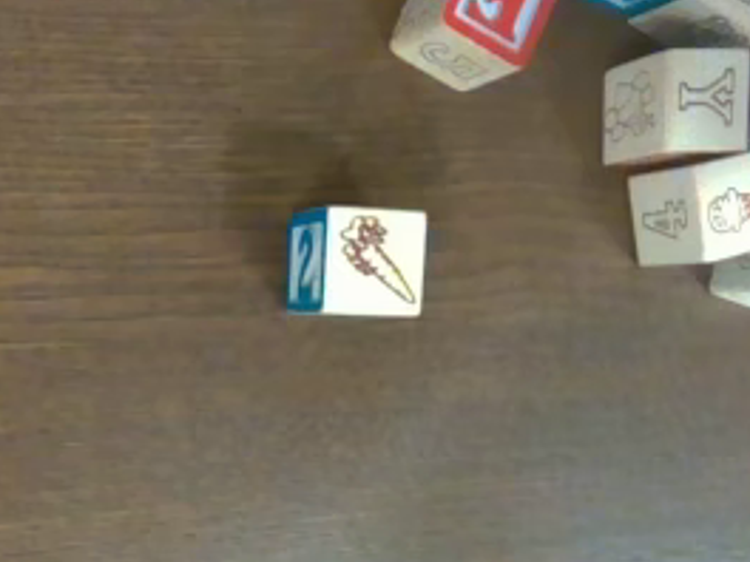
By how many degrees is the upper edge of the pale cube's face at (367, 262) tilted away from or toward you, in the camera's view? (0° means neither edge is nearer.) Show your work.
Normal (right, down, forward): (0.42, 0.00, -0.91)
Result: 1 degree away
